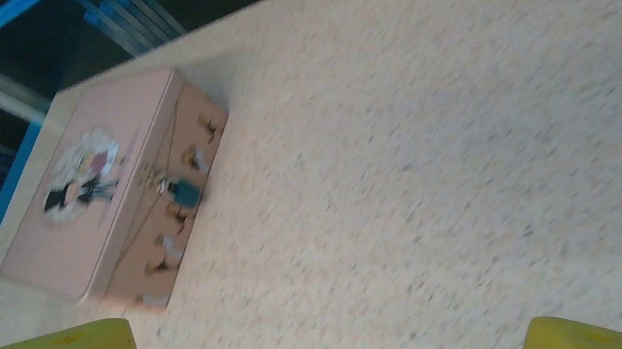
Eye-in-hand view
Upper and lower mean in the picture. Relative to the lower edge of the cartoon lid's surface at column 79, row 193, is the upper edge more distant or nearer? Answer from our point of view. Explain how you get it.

Normal (right, down, forward): [-0.51, -0.40, -0.76]
Result: More distant.

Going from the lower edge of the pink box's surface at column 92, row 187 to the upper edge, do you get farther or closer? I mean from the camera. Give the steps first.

Normal (right, down, forward): [-0.50, -0.40, -0.76]
Result: Farther.

